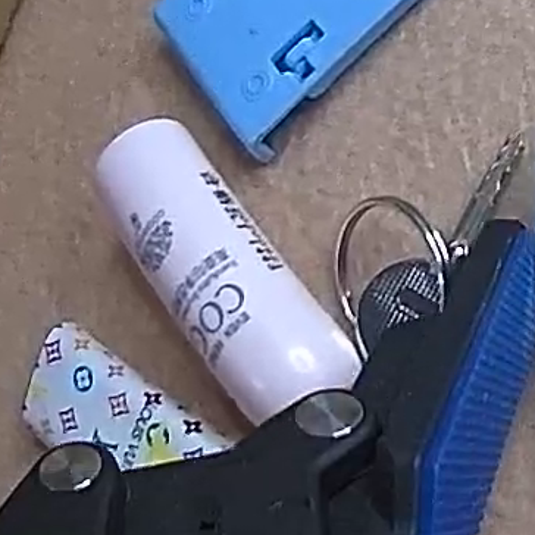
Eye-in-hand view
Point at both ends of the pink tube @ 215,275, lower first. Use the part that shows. 317,412 and 124,131
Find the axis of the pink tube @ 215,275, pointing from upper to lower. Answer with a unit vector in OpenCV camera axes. (0.55, 0.74, -0.39)
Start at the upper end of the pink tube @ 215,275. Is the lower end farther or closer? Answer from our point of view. Closer.
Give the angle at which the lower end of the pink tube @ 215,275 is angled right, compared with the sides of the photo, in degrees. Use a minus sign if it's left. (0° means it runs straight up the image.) 34
